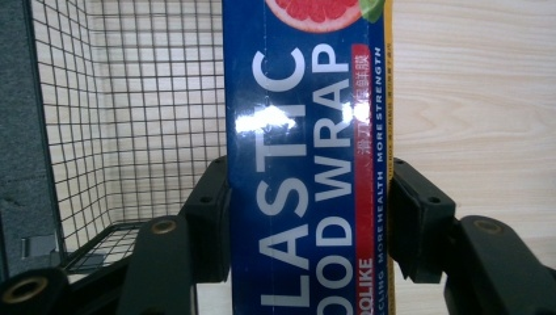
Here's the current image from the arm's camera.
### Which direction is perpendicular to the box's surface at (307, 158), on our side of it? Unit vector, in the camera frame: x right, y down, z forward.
(-0.06, 0.05, -1.00)

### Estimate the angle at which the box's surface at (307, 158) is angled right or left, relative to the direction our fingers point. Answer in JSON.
{"direction": "left", "degrees": 3}

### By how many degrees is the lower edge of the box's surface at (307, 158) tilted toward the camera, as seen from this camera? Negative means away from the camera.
-3

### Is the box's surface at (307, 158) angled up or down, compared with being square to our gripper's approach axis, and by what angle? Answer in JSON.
{"direction": "up", "degrees": 14}

